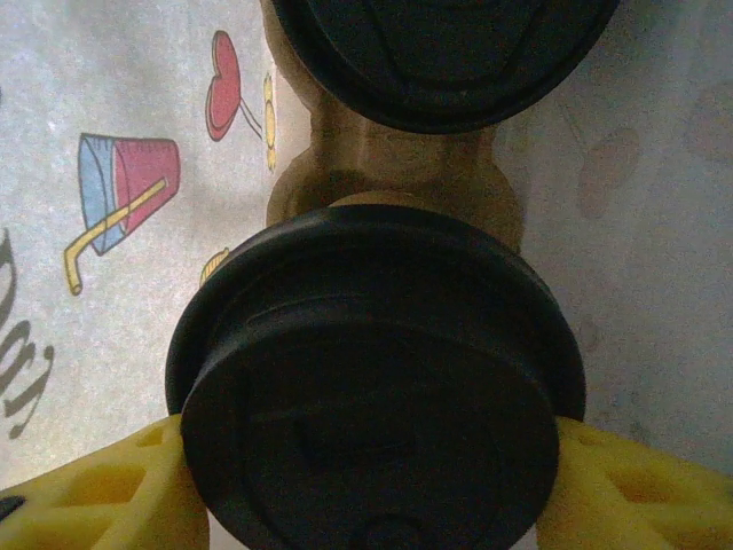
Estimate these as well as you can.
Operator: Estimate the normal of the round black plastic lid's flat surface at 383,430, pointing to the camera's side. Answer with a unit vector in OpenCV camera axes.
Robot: [-0.04, 0.40, -0.92]
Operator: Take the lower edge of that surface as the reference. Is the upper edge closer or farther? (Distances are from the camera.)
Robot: closer
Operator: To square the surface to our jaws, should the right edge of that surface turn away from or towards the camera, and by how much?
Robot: turn it away from the camera by 2°
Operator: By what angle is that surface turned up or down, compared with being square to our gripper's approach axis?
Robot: up by 2°
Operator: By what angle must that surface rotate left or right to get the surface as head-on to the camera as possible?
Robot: 0°
